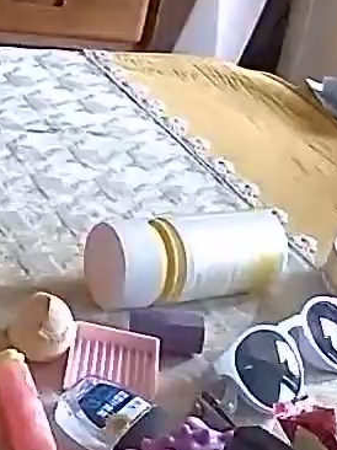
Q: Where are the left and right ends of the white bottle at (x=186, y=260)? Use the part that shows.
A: (x=84, y=270) and (x=288, y=248)
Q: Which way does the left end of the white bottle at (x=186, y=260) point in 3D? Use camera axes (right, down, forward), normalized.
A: (-0.84, 0.07, -0.54)
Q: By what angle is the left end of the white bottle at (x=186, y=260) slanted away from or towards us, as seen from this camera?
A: towards us by 34°
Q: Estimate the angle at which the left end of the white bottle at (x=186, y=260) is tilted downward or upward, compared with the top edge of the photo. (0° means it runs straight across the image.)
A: downward by 6°
